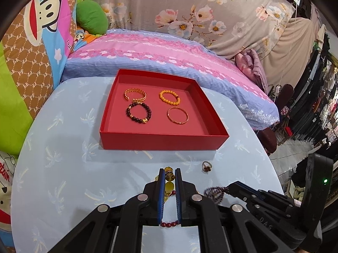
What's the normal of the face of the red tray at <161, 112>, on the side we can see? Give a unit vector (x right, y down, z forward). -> [0.27, -0.66, -0.70]
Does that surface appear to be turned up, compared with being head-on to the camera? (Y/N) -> Y
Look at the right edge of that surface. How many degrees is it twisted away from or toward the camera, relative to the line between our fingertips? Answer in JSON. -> {"direction": "away", "degrees": 15}
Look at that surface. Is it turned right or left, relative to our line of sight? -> Right
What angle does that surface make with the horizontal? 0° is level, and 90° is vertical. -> 1 degree
